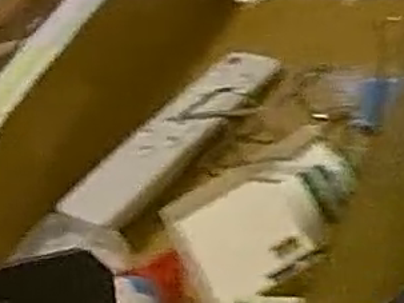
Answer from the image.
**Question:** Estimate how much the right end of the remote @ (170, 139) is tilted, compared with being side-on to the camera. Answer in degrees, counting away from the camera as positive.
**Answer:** 30

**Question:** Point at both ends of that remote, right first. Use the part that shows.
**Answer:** (270, 51) and (74, 230)

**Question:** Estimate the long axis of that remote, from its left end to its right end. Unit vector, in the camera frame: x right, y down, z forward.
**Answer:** (0.64, -0.58, 0.50)

